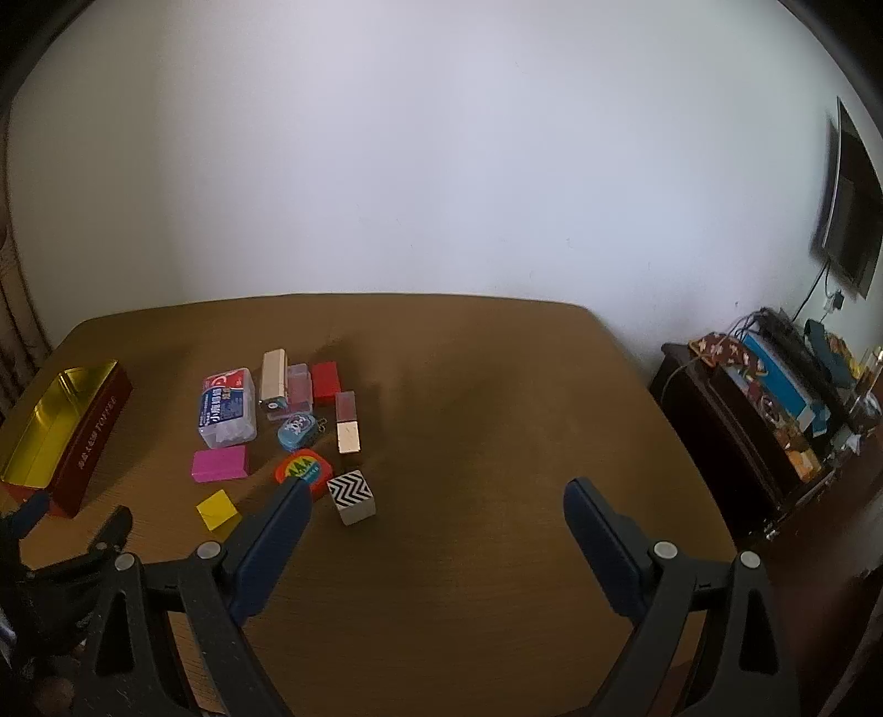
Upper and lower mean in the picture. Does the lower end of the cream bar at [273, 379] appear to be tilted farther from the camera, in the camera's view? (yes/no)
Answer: No
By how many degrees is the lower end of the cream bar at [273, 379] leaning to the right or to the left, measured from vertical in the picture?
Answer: 1° to the left
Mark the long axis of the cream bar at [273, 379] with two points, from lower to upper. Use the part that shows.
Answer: [273, 410] and [274, 348]
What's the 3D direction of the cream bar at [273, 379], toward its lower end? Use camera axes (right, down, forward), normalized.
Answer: (0.32, 0.66, -0.68)
